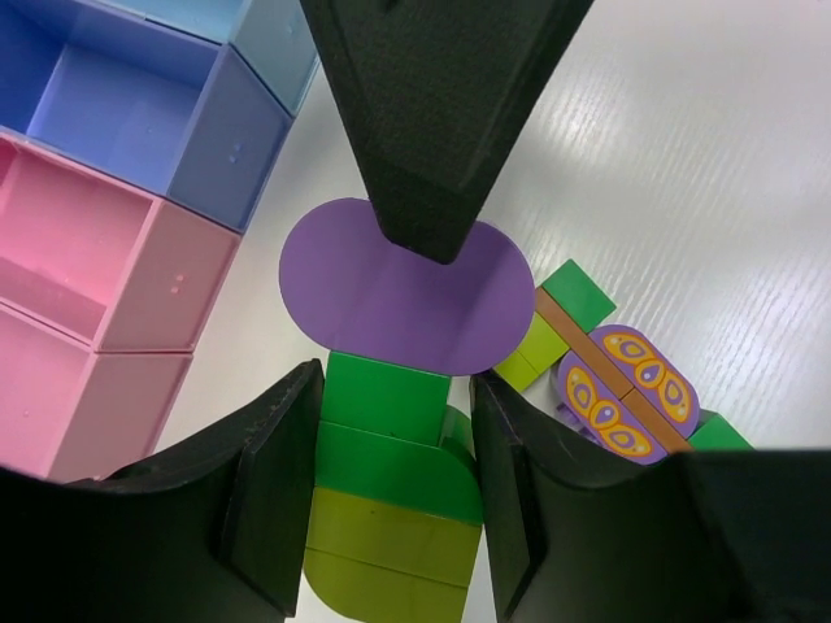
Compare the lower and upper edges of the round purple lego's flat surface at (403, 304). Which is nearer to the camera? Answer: The upper edge.
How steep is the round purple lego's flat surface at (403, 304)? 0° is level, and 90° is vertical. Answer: 14°.
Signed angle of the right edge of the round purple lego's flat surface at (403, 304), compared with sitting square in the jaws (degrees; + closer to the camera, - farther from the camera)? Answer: 8
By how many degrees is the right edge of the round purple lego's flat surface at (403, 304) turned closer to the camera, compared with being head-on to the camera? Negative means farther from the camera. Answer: 9
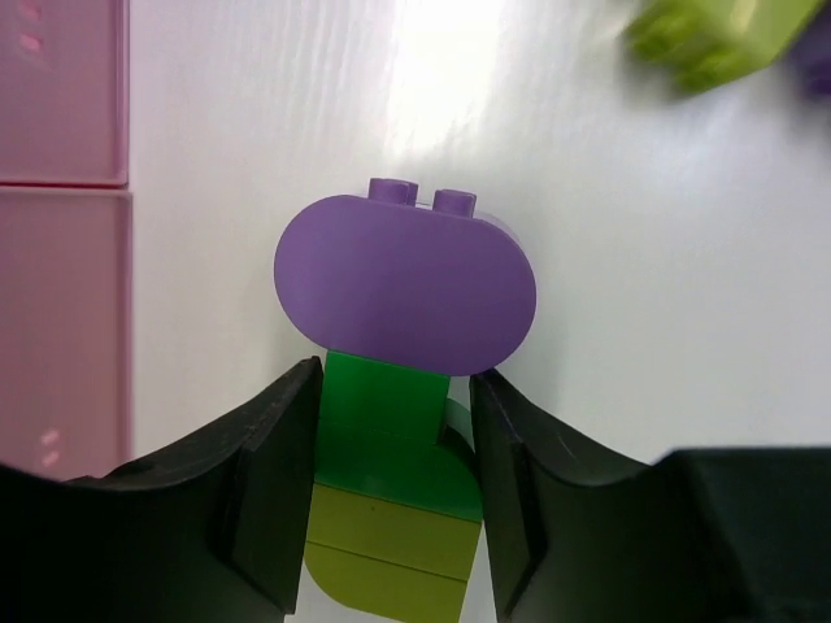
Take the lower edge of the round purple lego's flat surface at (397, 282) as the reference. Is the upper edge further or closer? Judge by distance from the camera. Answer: Closer.
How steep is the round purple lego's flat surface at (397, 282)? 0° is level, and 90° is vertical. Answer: 4°.
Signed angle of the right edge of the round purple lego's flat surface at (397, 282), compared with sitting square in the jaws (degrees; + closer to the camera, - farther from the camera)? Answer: 6
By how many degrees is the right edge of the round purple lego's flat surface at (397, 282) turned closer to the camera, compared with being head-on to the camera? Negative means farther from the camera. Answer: 8
